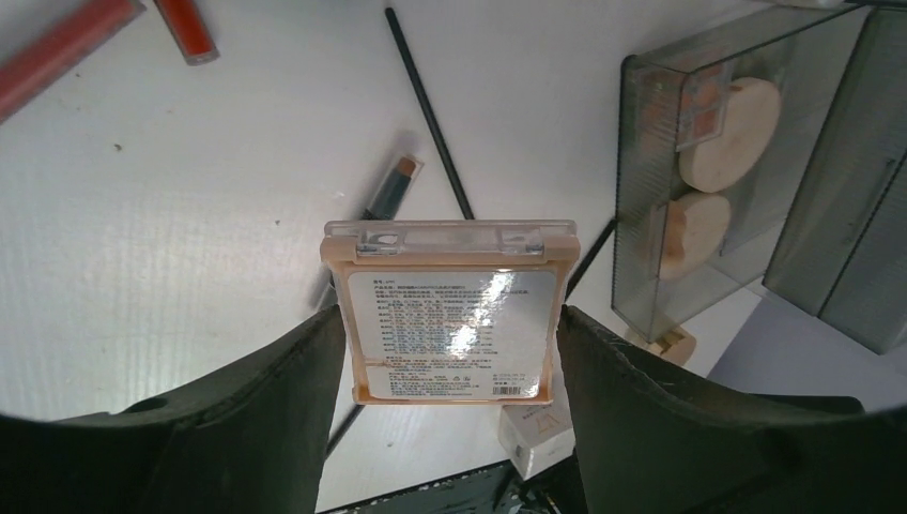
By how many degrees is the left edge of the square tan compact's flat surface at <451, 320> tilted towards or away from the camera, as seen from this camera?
Towards the camera by 1 degree.
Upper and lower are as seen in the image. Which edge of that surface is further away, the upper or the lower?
The lower edge.
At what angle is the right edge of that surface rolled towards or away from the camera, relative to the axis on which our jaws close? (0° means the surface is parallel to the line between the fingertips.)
Away from the camera by 1 degree.
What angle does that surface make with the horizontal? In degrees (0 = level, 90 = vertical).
27 degrees.
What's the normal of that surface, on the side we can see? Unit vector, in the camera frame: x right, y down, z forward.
(0.01, 0.61, -0.79)
